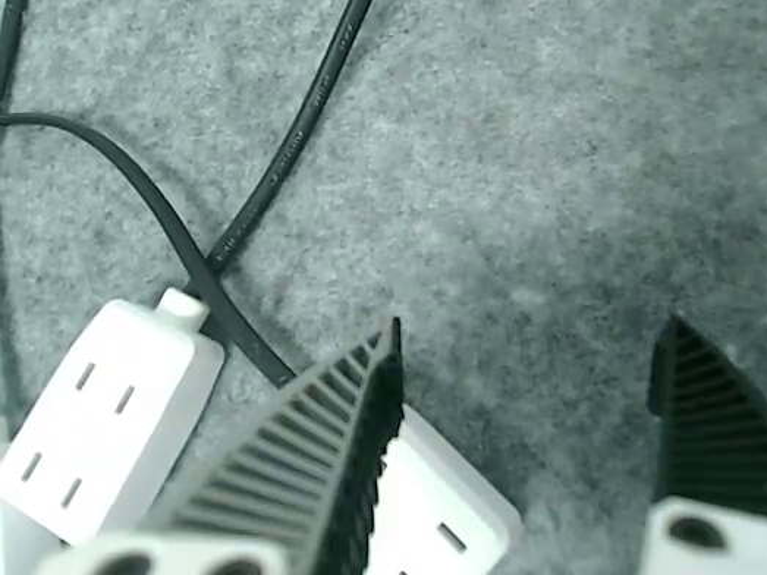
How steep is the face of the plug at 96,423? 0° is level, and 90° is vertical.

8 degrees

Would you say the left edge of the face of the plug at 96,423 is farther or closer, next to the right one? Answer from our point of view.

farther

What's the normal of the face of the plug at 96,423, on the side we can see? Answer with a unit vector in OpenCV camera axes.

[-0.20, -0.22, -0.95]

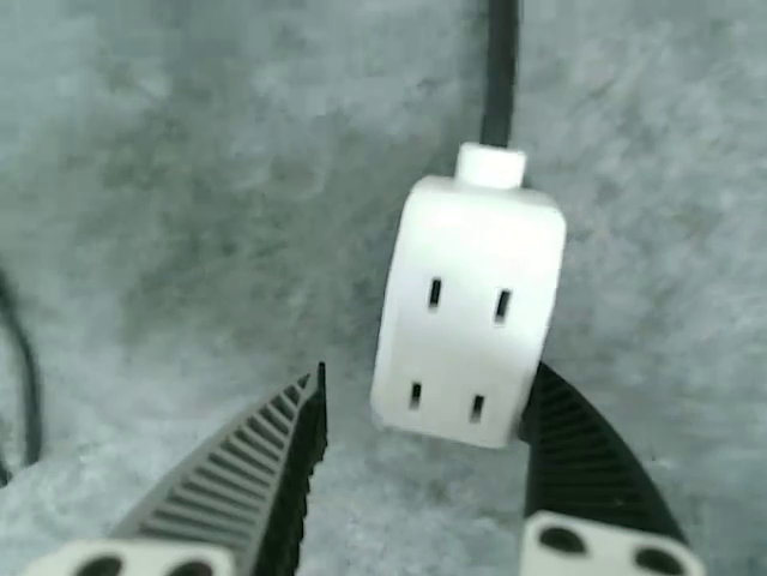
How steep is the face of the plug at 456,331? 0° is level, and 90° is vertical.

4 degrees

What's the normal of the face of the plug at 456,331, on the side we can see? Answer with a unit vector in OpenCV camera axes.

[-0.15, 0.32, -0.93]

